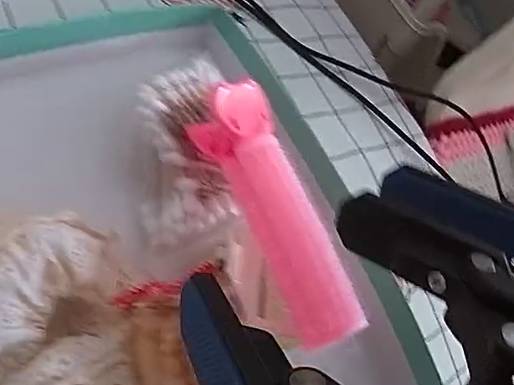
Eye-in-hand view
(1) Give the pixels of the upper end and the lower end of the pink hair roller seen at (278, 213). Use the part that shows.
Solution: (211, 88) and (336, 342)
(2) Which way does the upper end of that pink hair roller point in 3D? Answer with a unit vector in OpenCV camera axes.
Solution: [-0.45, -0.87, 0.21]
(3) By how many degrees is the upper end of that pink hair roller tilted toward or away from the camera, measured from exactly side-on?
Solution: 10 degrees away from the camera
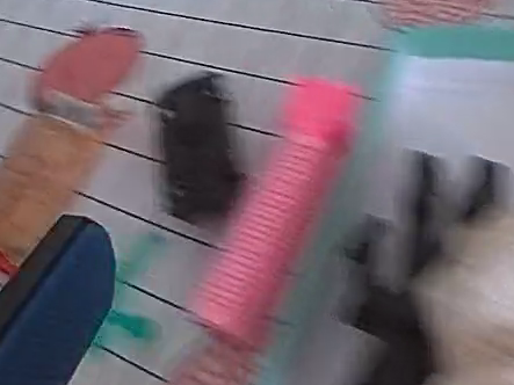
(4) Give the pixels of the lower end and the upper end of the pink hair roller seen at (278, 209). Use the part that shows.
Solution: (218, 335) and (340, 82)
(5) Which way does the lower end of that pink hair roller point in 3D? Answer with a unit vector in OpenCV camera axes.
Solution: [-0.43, 0.84, -0.34]
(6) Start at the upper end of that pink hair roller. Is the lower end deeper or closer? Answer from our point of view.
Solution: closer
